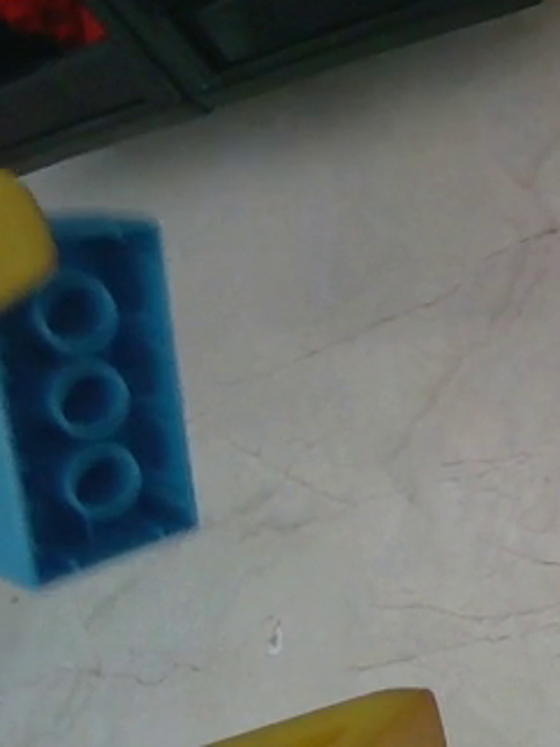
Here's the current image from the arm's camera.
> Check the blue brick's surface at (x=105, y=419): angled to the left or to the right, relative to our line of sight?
to the right
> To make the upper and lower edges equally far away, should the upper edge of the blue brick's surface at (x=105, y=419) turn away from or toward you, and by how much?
turn it 7° away from me
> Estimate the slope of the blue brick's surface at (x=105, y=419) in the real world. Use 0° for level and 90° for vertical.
83°
